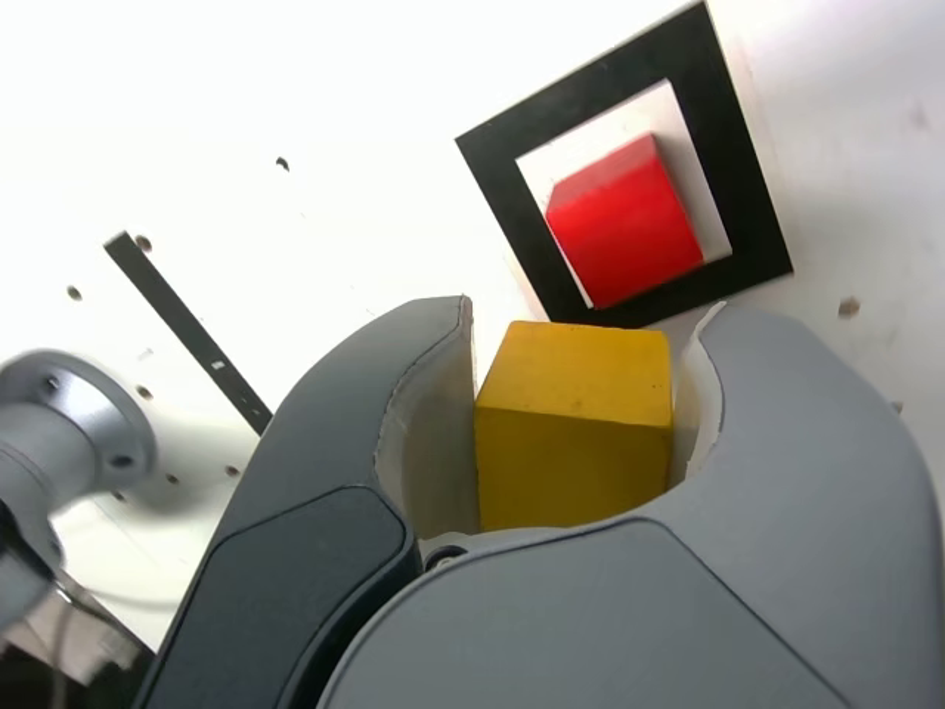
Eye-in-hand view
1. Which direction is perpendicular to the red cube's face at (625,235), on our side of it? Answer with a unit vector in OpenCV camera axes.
[-0.21, 0.48, -0.85]
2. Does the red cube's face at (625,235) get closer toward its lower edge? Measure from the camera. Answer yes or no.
No
